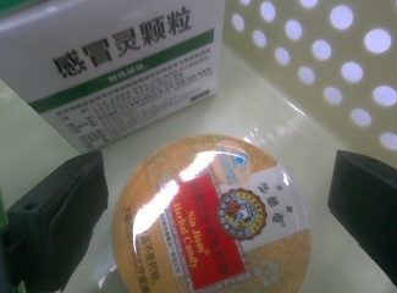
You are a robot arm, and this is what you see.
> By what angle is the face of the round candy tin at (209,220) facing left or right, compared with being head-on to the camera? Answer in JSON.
{"direction": "right", "degrees": 4}
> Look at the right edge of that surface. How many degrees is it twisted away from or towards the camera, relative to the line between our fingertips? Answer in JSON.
{"direction": "none", "degrees": 0}
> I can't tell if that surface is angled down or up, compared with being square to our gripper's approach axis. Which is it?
up
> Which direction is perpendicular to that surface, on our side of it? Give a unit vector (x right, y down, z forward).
x=0.03, y=-0.37, z=-0.93
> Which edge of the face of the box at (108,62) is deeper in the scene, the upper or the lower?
the lower edge
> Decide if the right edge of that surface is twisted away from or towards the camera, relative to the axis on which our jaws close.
away
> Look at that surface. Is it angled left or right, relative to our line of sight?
right
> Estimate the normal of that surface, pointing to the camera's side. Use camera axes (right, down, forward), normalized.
x=0.48, y=0.80, z=-0.36
